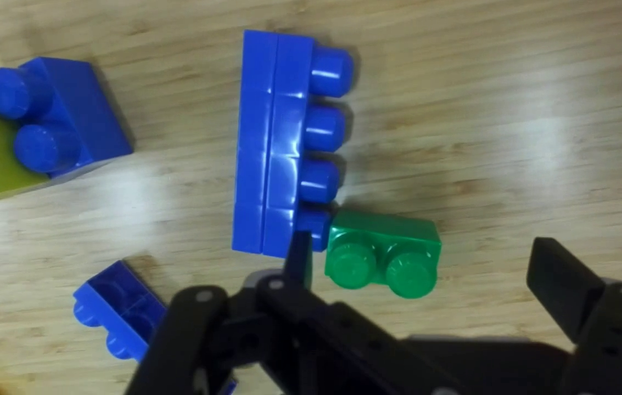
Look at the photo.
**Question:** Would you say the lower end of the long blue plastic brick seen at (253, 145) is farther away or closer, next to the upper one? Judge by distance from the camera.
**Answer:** farther away

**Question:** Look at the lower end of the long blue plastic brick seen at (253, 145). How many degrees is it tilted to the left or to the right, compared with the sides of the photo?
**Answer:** left by 4°

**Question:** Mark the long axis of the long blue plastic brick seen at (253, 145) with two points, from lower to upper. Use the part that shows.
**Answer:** (246, 252) and (260, 31)

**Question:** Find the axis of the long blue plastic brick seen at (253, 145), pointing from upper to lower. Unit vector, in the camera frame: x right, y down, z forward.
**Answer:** (-0.10, 0.96, 0.26)

